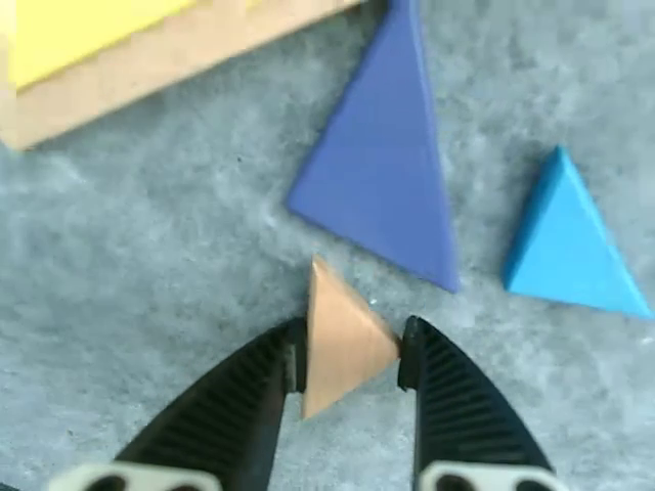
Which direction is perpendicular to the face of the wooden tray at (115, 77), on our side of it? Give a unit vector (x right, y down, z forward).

x=-0.09, y=0.56, z=-0.82

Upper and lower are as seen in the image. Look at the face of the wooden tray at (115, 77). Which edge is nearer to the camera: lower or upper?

The upper edge.

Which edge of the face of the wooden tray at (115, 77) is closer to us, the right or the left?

The right edge.

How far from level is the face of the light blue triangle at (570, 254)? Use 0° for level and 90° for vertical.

3 deg.

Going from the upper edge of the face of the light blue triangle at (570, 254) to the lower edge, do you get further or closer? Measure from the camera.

Further.

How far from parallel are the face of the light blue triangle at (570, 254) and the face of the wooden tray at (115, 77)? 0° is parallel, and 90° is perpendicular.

4 deg.

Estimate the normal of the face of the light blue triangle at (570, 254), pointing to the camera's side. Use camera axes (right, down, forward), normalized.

x=-0.13, y=0.50, z=-0.86

